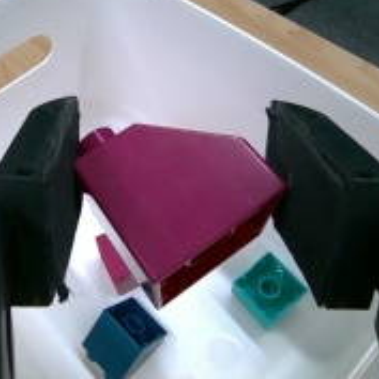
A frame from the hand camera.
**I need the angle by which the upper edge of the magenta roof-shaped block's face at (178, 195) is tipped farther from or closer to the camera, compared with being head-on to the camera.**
farther from the camera by 30 degrees

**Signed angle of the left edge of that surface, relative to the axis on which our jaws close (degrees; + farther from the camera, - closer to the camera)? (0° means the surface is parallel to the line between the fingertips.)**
4

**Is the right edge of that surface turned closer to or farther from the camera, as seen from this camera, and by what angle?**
farther from the camera by 1 degree

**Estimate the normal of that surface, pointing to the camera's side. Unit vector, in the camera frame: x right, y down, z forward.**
x=0.03, y=-0.52, z=-0.86

